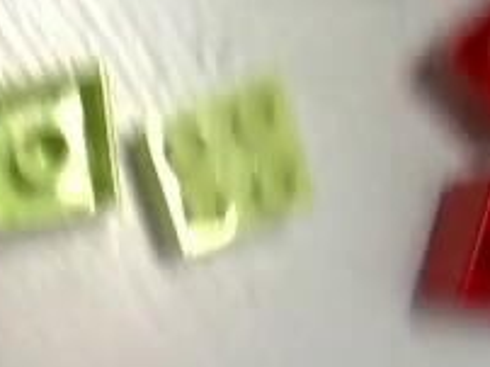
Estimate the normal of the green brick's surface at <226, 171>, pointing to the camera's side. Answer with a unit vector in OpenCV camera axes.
x=0.22, y=-0.11, z=-0.97
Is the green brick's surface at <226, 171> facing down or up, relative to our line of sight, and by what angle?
Up by 7°
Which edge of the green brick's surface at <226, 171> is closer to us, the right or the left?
The left edge
